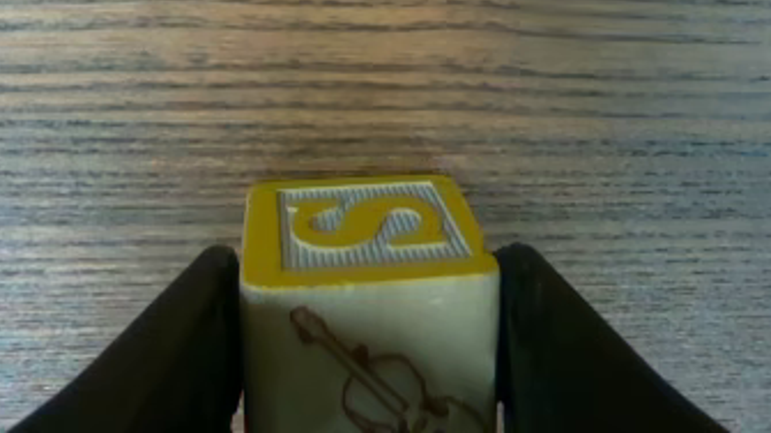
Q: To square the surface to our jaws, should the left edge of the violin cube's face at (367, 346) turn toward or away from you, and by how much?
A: Turn it 5 degrees away from me
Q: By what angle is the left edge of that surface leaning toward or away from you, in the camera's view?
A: 5 degrees toward me
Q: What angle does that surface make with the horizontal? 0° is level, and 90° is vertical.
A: 2 degrees
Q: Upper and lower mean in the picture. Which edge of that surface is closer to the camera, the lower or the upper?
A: The upper edge
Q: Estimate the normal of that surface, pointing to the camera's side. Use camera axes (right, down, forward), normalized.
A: (0.10, 0.41, -0.90)
